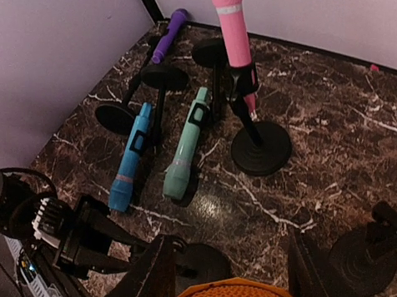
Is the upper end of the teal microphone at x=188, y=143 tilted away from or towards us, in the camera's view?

Away from us.

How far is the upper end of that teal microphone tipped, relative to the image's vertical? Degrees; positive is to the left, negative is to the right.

-18

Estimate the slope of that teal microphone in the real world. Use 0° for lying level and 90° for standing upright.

6 deg.

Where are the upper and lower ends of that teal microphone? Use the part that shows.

x=206, y=88 and x=170, y=198

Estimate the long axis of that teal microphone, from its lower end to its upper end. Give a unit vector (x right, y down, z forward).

x=0.28, y=-0.91, z=0.30

